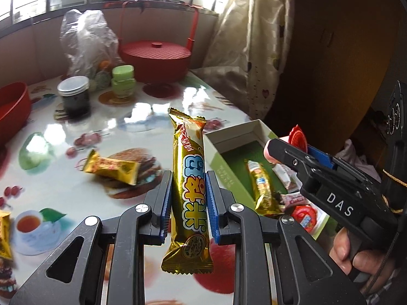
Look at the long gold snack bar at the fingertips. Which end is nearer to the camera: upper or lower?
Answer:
lower
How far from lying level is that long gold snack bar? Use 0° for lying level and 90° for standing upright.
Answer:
9 deg
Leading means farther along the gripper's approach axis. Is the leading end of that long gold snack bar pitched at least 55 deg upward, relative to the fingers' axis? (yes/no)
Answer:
no
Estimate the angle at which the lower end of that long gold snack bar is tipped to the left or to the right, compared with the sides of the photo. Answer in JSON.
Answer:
{"direction": "right", "degrees": 1}
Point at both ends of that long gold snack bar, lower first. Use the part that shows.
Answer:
(190, 273) and (187, 107)
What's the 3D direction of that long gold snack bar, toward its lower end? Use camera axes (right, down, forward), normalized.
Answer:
x=0.06, y=0.86, z=-0.51
